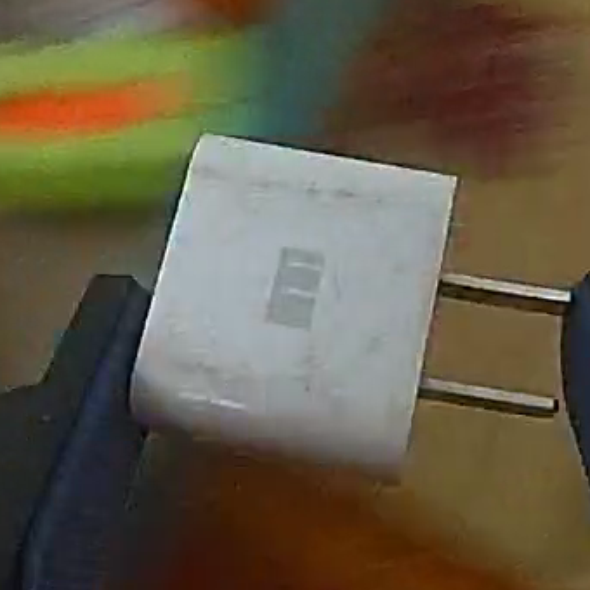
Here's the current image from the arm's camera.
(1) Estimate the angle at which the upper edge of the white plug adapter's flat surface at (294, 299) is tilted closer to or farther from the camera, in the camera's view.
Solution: farther from the camera by 13 degrees
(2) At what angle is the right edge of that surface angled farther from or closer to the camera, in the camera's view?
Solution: closer to the camera by 3 degrees
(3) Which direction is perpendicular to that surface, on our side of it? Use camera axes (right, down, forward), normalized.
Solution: [-0.05, -0.23, -0.97]
